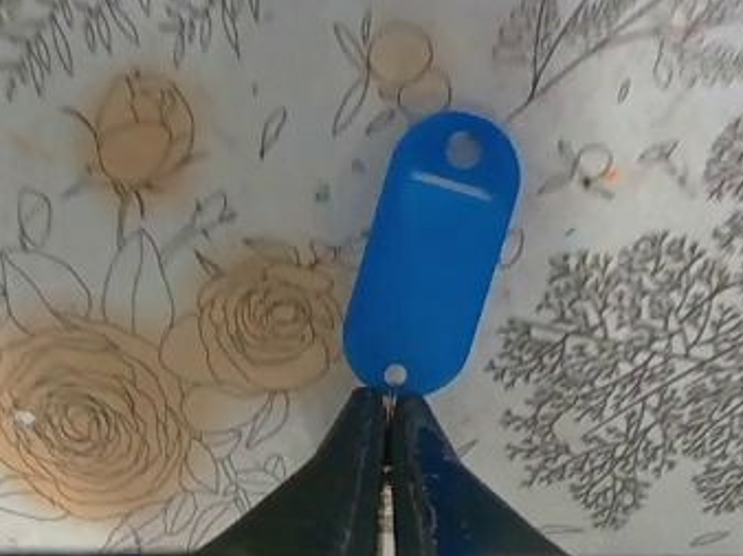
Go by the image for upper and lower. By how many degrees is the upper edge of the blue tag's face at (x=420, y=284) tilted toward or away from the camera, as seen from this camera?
18° toward
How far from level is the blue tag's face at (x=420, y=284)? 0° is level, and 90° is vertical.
2°
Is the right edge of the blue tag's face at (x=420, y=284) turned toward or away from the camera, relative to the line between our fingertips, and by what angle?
2° away
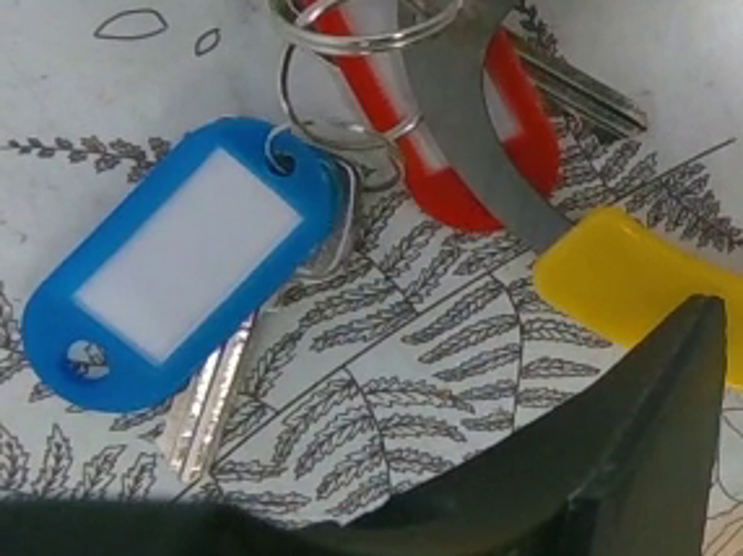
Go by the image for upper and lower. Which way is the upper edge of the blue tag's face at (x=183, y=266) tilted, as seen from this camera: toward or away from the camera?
Toward
